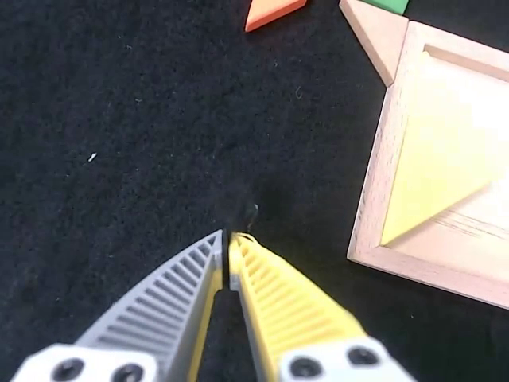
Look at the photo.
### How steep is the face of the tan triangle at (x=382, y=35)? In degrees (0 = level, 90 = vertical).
4°

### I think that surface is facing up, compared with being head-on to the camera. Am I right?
yes

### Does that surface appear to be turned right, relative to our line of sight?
yes

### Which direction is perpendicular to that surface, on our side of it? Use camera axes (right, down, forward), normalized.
(0.08, -0.12, -0.99)

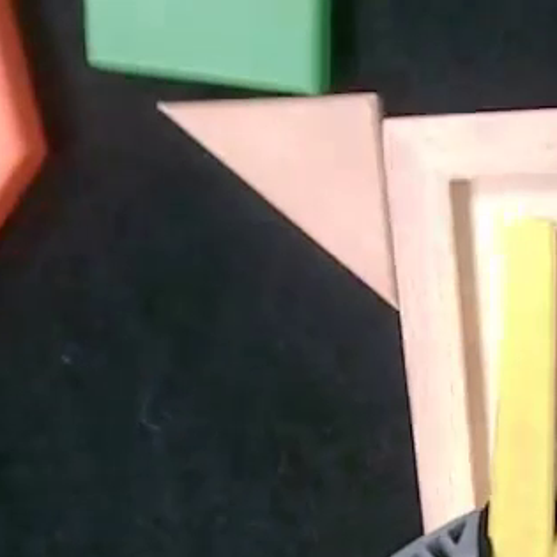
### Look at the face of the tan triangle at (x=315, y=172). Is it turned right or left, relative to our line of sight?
left

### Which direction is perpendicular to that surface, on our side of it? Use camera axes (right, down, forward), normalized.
(-0.36, 0.25, -0.90)

